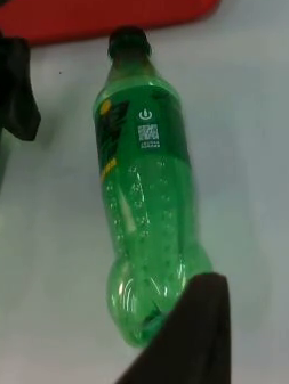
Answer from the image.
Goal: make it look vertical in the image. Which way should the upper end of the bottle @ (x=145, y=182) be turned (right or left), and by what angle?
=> Turn it right by 6°.
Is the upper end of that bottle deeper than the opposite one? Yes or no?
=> Yes.
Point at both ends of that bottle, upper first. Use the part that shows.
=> (x=129, y=27) and (x=161, y=343)
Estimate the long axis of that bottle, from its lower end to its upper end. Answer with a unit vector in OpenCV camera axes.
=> x=-0.09, y=-0.84, z=0.53
